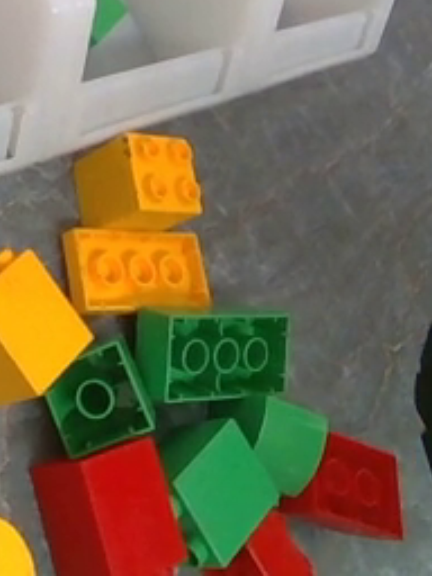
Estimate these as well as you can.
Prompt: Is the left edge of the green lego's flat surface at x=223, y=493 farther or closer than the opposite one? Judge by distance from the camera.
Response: Closer

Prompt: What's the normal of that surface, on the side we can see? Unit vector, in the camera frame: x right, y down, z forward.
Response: (0.67, -0.24, -0.70)

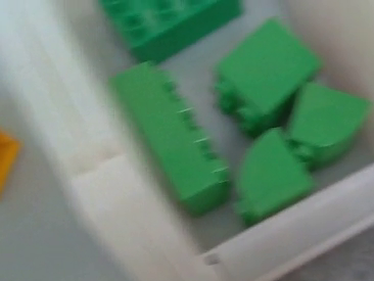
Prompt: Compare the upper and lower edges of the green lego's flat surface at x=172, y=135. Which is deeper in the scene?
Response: The upper edge

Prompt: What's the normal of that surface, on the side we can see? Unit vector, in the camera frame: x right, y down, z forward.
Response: (-0.20, -0.39, -0.90)

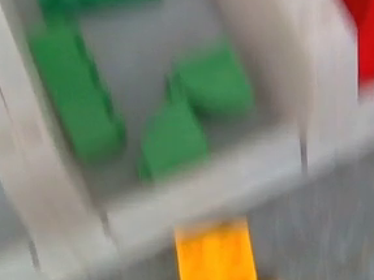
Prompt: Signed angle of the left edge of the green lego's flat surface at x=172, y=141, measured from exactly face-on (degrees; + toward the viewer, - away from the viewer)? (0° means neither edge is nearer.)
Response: 4

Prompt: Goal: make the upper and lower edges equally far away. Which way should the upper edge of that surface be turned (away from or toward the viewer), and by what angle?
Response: Turn it 9° toward the viewer

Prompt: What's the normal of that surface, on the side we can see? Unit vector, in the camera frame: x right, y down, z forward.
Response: (0.10, -0.16, -0.98)

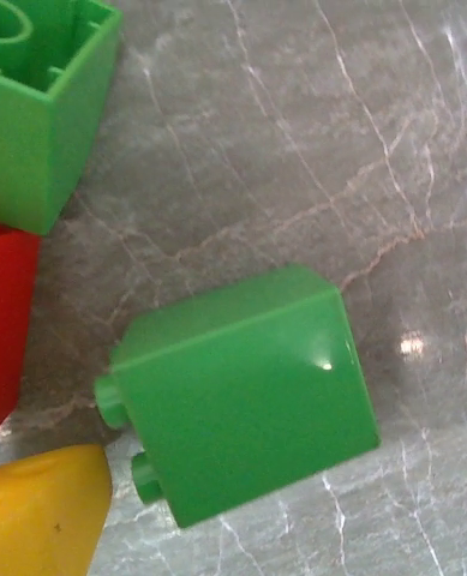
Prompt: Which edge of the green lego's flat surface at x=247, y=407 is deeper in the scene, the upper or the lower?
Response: The lower edge

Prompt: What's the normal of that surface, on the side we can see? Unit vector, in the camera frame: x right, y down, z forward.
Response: (0.08, 0.14, -0.99)

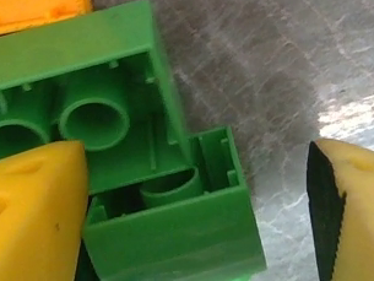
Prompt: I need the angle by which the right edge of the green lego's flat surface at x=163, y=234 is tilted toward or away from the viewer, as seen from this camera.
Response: 0°

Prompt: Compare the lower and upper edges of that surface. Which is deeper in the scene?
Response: The lower edge

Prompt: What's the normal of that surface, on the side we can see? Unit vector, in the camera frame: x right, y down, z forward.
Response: (0.05, 0.43, -0.90)

